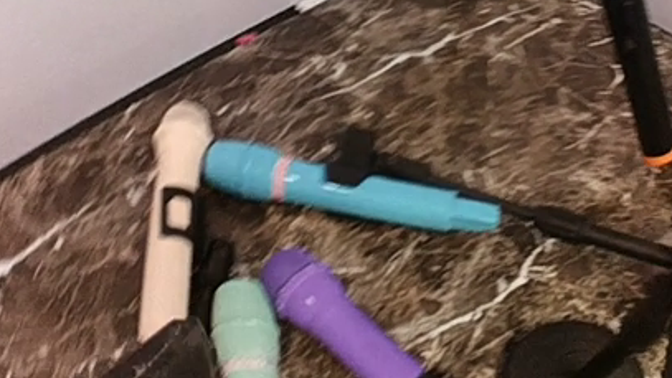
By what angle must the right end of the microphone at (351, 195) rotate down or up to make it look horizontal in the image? Turn it 11° up.
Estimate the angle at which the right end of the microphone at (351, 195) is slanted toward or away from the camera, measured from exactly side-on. 8° toward the camera.
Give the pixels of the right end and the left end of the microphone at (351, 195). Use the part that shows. (499, 221) and (204, 161)
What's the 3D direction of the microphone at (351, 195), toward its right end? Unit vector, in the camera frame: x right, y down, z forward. x=0.97, y=0.19, z=-0.16
